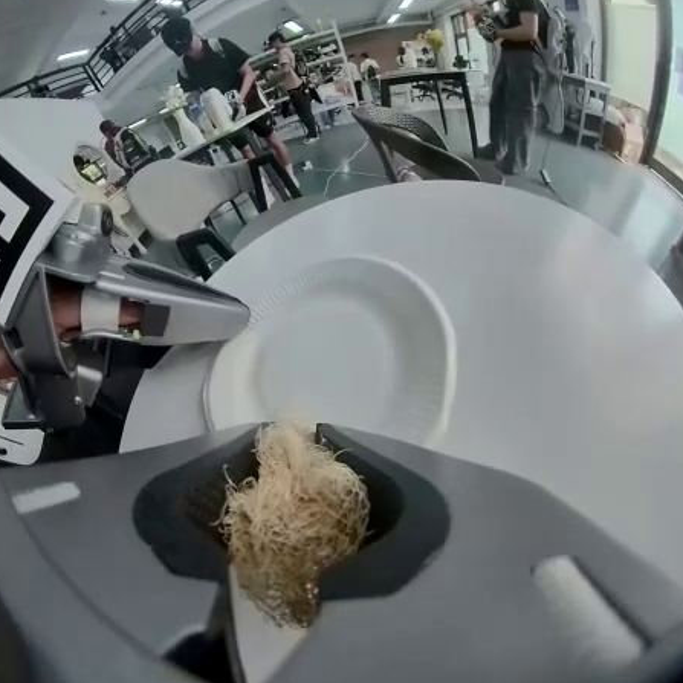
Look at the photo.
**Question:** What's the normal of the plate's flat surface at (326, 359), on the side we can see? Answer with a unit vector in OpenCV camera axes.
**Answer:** [-0.20, -0.43, -0.88]

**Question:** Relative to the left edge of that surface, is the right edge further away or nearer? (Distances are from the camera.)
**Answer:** Nearer.

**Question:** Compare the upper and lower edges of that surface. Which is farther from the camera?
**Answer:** Upper.

